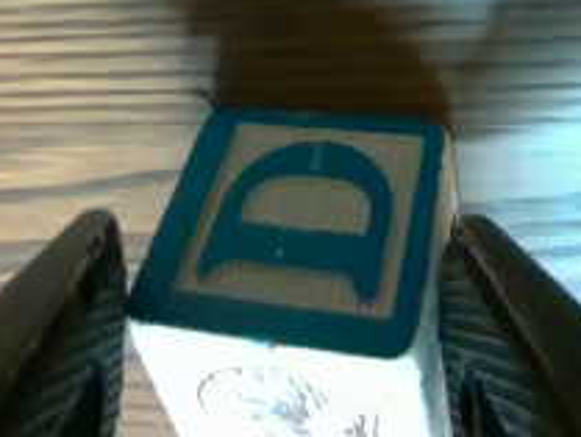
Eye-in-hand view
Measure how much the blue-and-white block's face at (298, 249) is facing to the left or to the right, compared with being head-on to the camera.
10° to the left
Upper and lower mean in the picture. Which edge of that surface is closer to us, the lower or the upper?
the lower edge
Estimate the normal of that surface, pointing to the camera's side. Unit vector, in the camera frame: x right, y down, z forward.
x=-0.16, y=-0.55, z=-0.82
